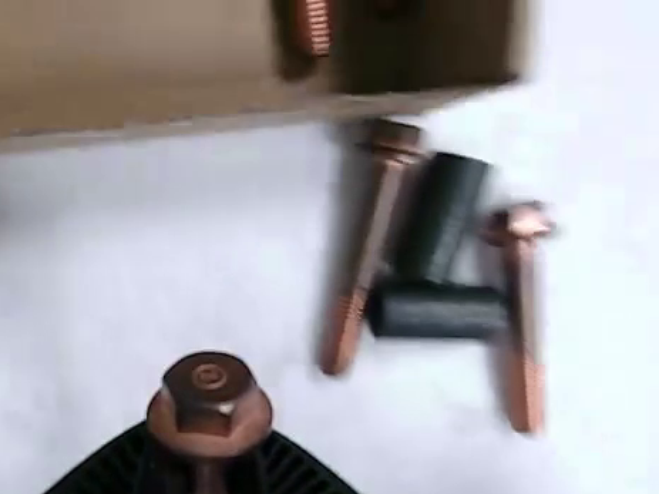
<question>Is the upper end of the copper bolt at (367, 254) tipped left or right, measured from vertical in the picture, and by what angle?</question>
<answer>Right by 17°</answer>
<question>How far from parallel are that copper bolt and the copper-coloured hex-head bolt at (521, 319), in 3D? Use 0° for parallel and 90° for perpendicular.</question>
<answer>25°</answer>
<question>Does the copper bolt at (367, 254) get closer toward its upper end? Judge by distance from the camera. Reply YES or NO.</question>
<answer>YES</answer>
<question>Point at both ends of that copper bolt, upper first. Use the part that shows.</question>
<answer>(407, 124) and (329, 374)</answer>
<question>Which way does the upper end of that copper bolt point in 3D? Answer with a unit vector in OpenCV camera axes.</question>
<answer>x=0.26, y=-0.95, z=-0.19</answer>
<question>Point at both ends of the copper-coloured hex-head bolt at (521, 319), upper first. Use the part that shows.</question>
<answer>(516, 204) and (527, 433)</answer>
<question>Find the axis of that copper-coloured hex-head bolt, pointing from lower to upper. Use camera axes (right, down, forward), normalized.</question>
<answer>x=-0.17, y=-0.95, z=-0.26</answer>
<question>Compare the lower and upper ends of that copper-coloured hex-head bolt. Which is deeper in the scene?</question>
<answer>Lower</answer>
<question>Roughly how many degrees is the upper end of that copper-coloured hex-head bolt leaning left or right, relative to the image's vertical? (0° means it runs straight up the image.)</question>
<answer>Left by 3°</answer>
